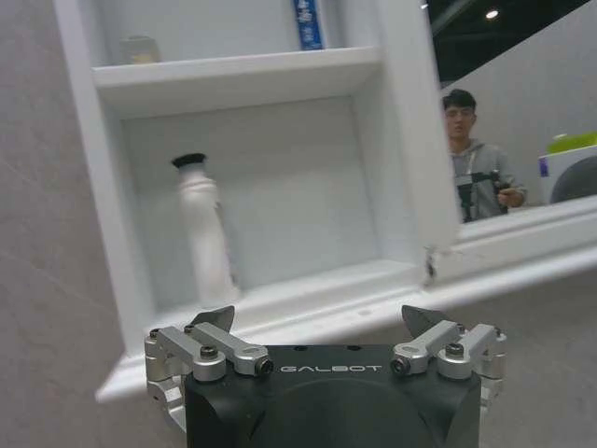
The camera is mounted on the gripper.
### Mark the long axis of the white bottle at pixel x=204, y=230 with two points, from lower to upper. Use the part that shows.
x=219, y=305 and x=189, y=154

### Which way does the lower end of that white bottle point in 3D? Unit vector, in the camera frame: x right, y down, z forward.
[0.20, 0.98, -0.03]

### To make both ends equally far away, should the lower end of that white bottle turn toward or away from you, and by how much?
turn it 4 degrees away from me

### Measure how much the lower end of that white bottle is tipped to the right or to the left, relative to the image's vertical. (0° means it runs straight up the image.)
11 degrees right

